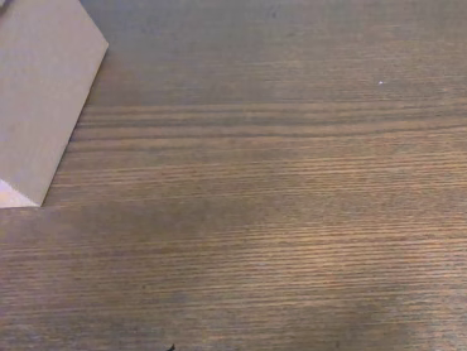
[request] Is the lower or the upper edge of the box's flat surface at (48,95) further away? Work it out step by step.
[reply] Normal (right, down, forward): x=0.95, y=-0.08, z=-0.31
Result: Upper
